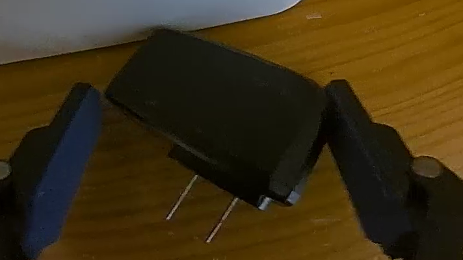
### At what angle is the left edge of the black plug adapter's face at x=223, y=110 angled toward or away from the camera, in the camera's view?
away from the camera by 3°

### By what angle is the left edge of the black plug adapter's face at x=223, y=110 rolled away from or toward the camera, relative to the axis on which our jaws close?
away from the camera by 4°

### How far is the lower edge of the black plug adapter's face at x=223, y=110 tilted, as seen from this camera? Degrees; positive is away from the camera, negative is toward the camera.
-20

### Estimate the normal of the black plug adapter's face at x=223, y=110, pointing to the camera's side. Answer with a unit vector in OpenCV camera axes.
[-0.03, -0.29, -0.96]

